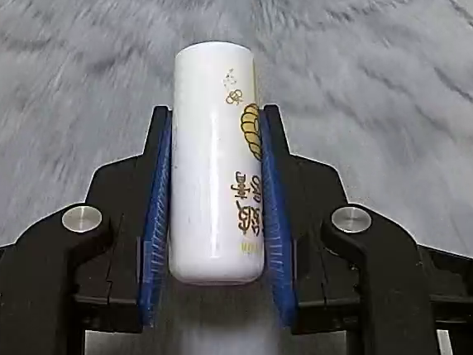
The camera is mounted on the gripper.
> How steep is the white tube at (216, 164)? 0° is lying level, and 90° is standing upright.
7°
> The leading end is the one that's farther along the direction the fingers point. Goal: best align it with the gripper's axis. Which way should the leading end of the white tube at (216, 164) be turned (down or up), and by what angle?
turn it down by 40°
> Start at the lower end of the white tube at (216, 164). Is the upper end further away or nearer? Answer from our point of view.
further away
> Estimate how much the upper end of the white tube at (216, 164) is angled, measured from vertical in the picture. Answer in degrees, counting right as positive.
0
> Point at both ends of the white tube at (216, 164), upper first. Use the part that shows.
(216, 42) and (216, 284)
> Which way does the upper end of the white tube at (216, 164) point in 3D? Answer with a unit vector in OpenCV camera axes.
x=-0.02, y=-0.97, z=0.26
